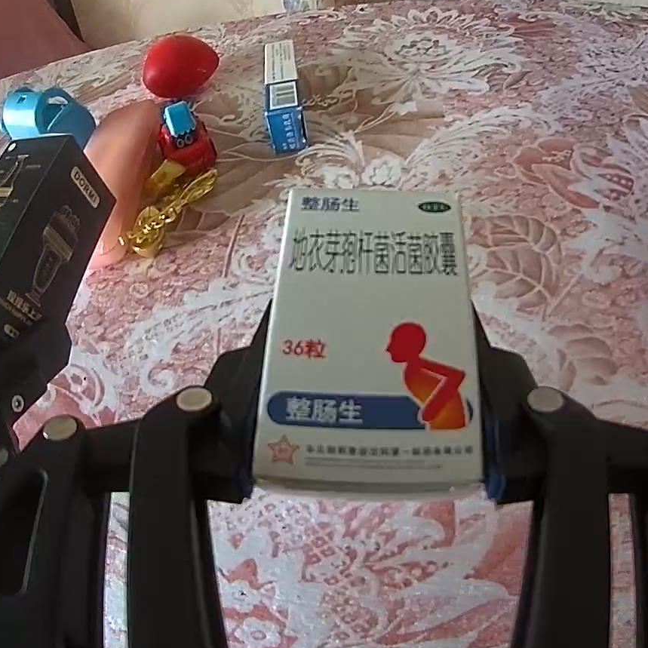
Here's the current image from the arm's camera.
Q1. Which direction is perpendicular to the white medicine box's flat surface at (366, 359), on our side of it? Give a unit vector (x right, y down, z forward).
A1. [-0.06, -0.41, -0.91]

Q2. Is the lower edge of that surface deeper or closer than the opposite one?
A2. Closer

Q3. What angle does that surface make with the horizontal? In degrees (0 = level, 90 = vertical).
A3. 10 deg

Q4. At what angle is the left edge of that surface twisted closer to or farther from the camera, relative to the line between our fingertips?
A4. 1 deg closer

